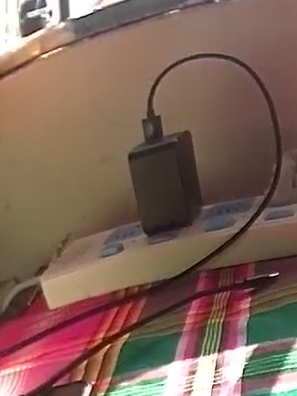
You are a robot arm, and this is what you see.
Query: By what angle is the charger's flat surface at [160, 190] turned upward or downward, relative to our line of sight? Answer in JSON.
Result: {"direction": "down", "degrees": 17}
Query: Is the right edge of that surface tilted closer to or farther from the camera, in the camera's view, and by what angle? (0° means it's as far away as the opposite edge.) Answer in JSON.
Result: {"direction": "closer", "degrees": 13}
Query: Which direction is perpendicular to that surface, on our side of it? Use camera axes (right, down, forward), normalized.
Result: [-0.22, 0.30, -0.93]
